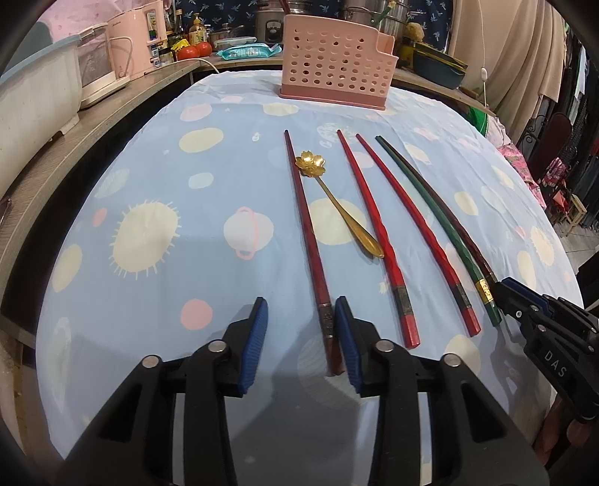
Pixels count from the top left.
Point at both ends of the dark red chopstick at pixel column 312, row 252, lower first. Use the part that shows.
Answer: column 337, row 375 and column 285, row 130
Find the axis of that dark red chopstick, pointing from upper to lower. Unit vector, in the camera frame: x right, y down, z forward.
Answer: [0.15, 0.81, -0.56]
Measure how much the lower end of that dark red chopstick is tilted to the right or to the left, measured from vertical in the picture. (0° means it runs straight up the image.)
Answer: To the right by 12 deg
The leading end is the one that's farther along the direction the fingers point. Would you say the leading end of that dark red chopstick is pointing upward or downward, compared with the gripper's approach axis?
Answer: Upward
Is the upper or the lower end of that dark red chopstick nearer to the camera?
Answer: The lower end
